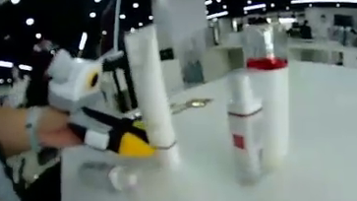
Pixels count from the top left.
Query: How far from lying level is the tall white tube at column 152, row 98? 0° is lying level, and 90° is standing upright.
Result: 88°
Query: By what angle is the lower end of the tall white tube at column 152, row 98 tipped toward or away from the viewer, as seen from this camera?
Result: away by 11°
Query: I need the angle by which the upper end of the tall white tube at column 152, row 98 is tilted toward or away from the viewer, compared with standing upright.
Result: away by 2°
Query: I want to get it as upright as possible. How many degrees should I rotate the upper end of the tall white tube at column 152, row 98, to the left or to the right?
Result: turn it left by 1°
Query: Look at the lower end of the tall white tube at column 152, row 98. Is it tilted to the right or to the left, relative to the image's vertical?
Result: right
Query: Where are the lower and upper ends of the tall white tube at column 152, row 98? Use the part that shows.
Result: column 172, row 167 and column 140, row 27
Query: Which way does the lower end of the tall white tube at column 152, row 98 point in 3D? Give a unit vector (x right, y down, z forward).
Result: x=0.21, y=0.95, z=0.21
